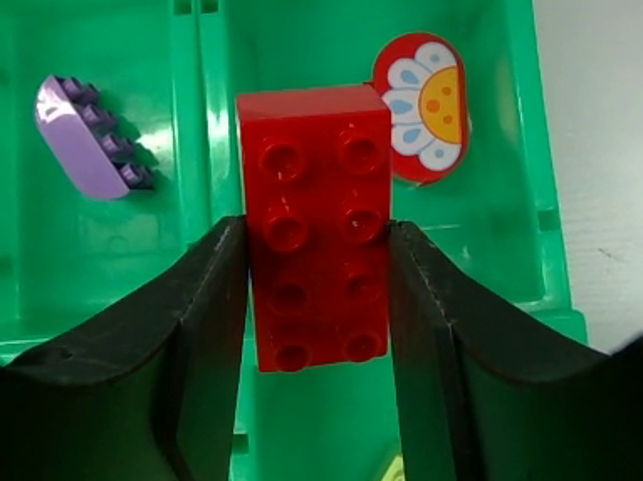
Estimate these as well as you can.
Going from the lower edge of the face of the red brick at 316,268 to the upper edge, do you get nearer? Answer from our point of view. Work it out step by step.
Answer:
Normal (right, down, forward): x=0.07, y=0.47, z=-0.88
Result: yes
